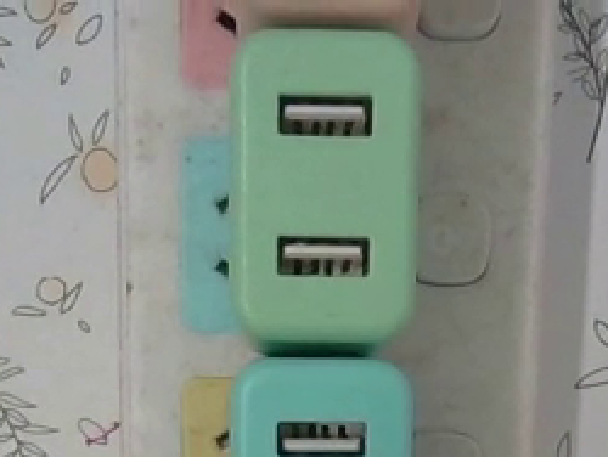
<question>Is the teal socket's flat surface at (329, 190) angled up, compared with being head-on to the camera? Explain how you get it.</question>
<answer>Normal (right, down, forward): [0.04, -0.18, -0.98]
Result: Yes</answer>
